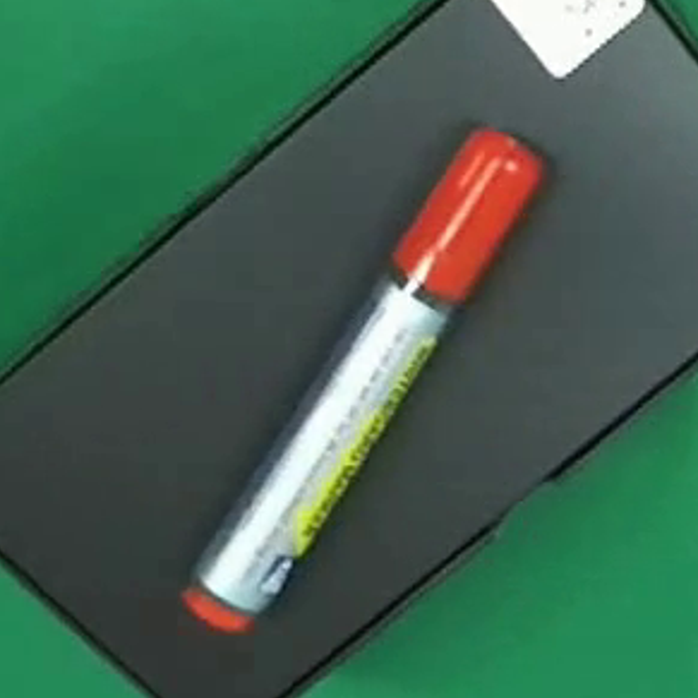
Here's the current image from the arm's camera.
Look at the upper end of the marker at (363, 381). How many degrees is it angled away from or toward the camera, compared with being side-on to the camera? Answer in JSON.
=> {"direction": "toward", "degrees": 15}
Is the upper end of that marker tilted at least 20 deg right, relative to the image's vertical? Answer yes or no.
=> Yes.
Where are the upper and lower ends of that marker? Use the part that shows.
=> (516, 139) and (209, 626)
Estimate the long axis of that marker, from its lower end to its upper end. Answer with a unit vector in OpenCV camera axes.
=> (0.51, -0.83, -0.24)
